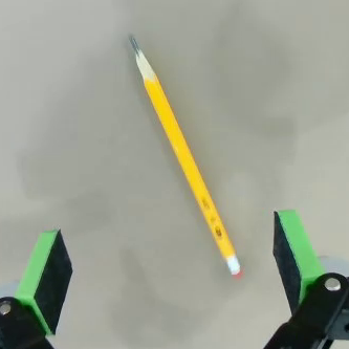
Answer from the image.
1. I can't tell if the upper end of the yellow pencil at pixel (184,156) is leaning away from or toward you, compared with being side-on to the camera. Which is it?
Toward me
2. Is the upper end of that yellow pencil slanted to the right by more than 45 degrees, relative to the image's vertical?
No
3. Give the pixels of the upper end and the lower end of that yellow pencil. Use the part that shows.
(130,36) and (238,276)
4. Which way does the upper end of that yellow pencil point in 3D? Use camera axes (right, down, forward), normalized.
[-0.39, -0.83, -0.40]
